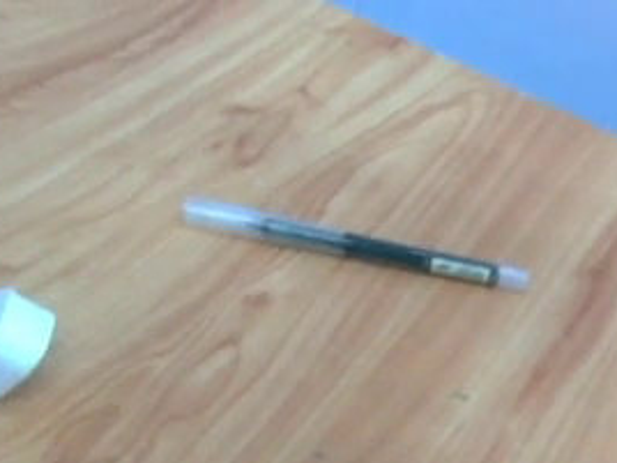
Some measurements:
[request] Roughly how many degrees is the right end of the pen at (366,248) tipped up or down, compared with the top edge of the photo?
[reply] down by 12°
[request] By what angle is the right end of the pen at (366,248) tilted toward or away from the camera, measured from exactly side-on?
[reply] 0°
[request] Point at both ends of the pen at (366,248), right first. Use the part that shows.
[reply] (528,283) and (184,209)
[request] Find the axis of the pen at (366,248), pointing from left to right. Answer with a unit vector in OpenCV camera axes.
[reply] (0.99, 0.16, -0.05)
